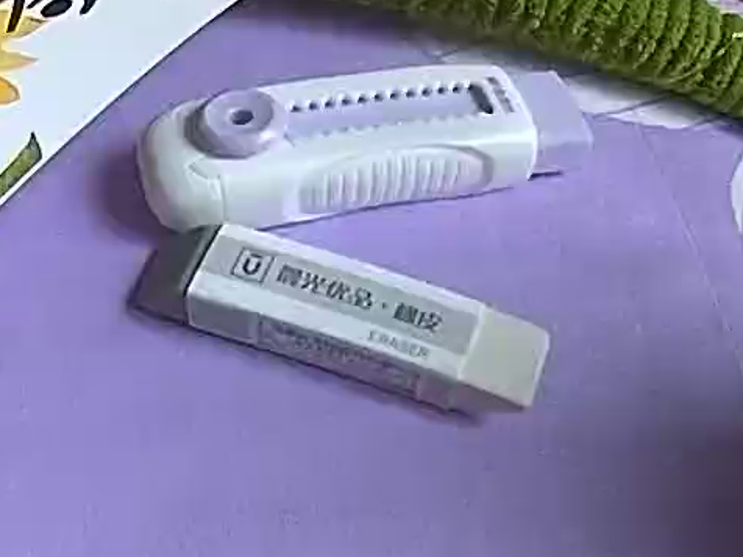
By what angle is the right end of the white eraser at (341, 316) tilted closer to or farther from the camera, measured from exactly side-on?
7 degrees closer.

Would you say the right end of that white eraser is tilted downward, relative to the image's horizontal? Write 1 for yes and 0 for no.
1

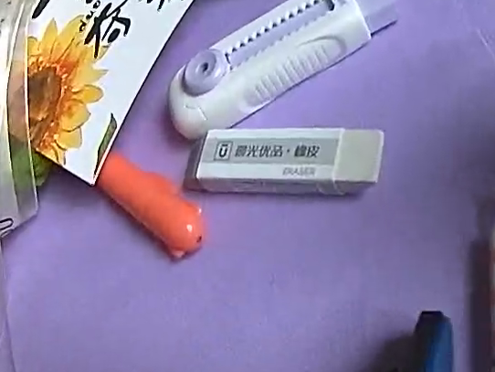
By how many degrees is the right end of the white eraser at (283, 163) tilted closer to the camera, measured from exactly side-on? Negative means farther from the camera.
26

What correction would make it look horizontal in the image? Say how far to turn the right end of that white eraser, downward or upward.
0 degrees.

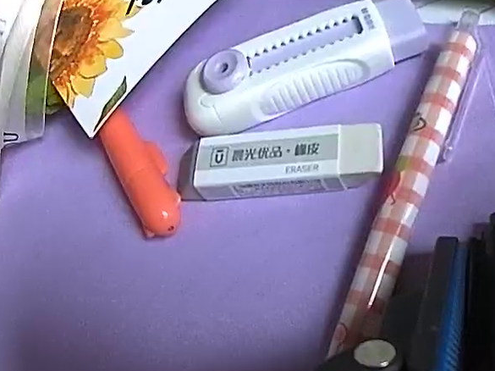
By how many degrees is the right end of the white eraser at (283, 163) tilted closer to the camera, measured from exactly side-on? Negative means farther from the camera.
18

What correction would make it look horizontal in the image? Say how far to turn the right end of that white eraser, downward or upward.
Turn it 6 degrees down.

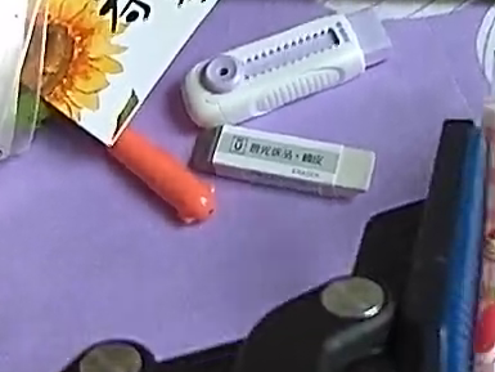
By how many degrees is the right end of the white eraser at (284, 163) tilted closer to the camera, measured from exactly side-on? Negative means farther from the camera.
14

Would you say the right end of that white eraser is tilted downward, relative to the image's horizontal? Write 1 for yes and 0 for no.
1

